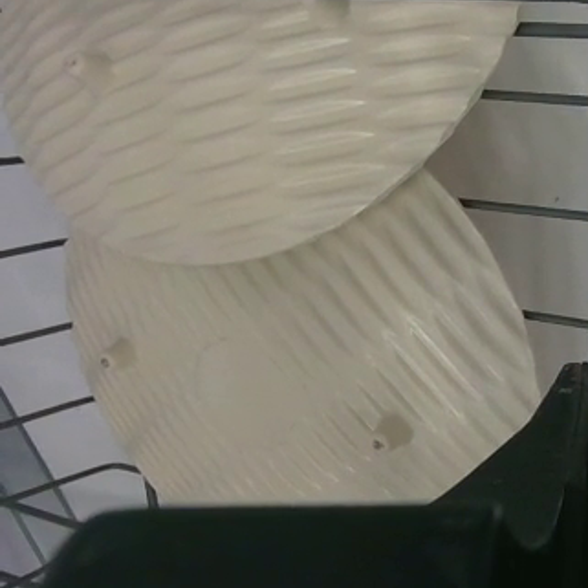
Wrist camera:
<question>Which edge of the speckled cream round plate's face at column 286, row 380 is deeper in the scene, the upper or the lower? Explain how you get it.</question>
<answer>Normal (right, down, forward): [-0.61, 0.18, -0.78]
Result: The lower edge.</answer>
